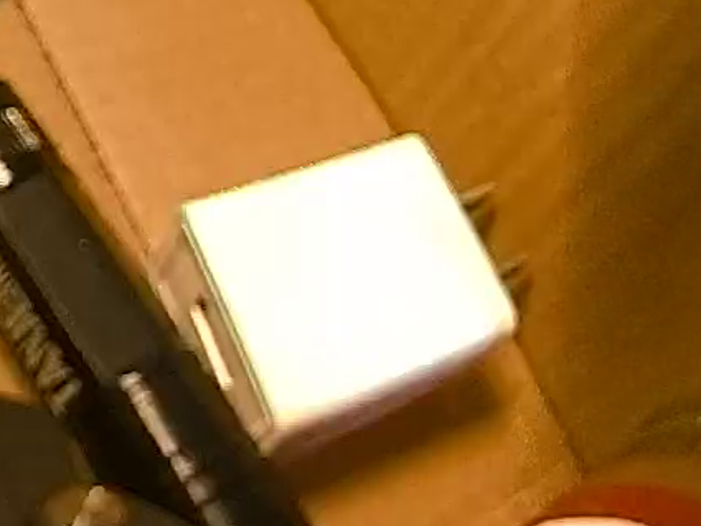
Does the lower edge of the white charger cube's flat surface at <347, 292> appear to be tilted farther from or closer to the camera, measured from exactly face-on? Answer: Closer
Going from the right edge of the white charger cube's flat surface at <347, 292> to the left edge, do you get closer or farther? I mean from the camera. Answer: Closer
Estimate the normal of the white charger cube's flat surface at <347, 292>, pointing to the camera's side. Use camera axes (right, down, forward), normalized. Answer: [0.39, -0.43, -0.81]
